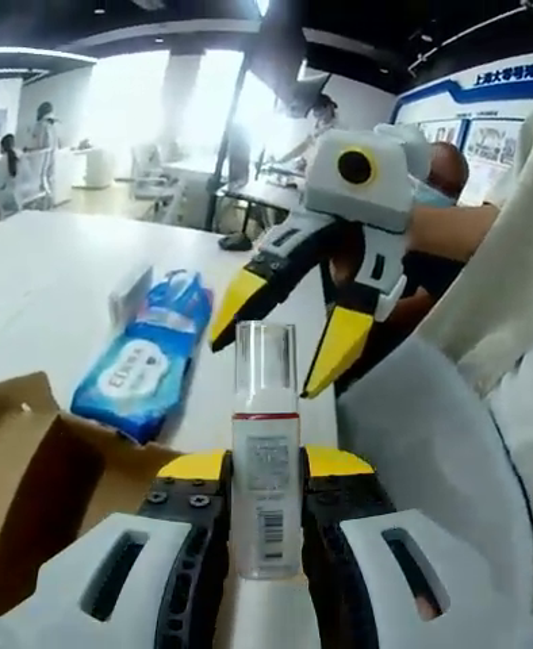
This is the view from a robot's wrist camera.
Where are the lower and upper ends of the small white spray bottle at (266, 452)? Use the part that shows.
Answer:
(264, 578) and (268, 322)
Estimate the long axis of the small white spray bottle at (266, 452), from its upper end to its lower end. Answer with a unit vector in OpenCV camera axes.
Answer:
x=-0.01, y=0.93, z=-0.36
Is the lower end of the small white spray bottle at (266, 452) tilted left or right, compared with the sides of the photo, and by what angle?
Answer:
1 degree left
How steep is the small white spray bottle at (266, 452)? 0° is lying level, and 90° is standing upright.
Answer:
32 degrees
